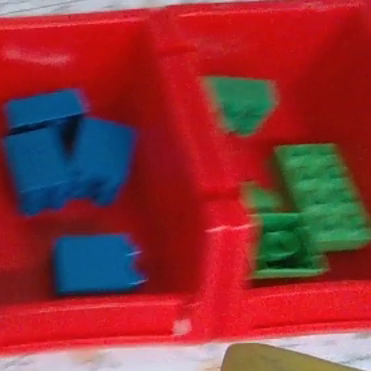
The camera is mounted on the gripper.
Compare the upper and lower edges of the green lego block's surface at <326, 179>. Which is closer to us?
lower
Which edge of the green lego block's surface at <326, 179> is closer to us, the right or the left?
left
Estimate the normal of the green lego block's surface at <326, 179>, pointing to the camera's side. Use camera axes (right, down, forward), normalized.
(0.31, -0.48, -0.82)
